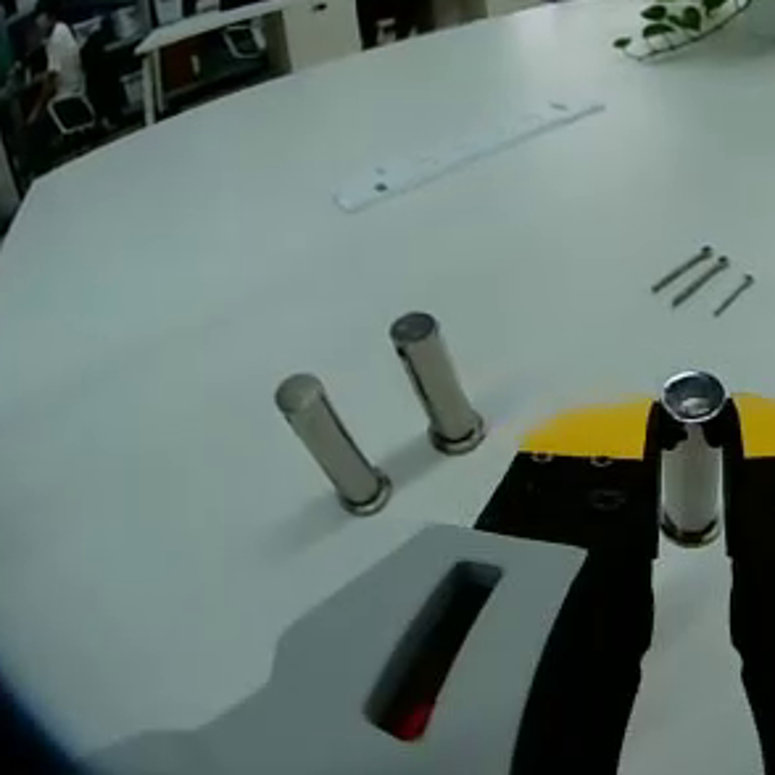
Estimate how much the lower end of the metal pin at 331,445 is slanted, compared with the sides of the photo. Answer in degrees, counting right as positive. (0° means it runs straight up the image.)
35
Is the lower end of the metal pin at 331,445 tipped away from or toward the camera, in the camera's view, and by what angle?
away from the camera by 45°
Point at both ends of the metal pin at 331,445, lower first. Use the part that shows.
379,509 and 287,377
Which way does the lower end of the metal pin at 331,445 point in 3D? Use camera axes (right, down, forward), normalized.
x=0.33, y=0.67, z=0.67
